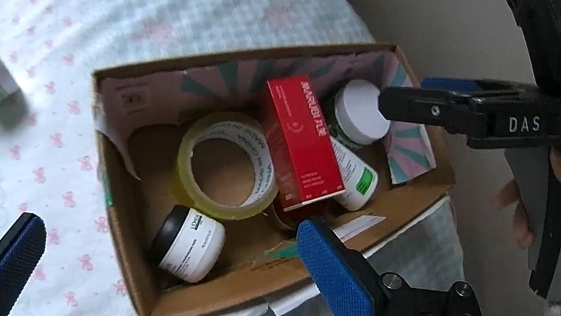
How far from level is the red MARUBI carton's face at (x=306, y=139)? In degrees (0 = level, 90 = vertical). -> 5 degrees
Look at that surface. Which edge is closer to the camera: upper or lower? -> lower
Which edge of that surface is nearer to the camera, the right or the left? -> left
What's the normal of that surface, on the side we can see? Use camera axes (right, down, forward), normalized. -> (0.33, -0.26, -0.91)
